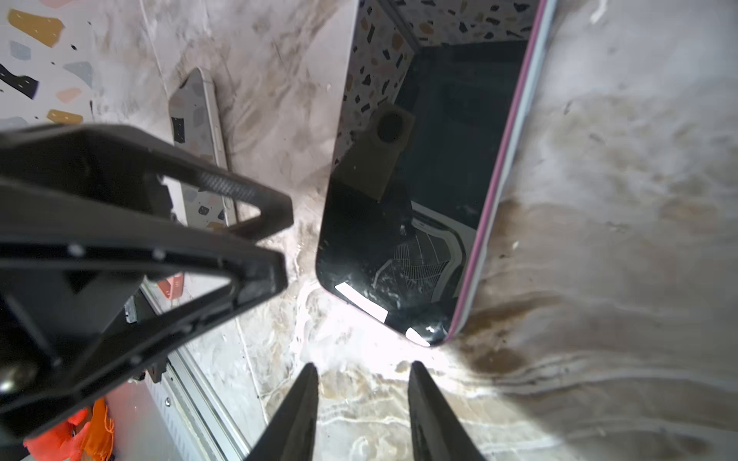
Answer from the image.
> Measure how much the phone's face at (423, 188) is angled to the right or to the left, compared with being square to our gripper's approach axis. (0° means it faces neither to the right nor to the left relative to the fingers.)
35° left.
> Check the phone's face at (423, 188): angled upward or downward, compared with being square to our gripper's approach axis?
Up.
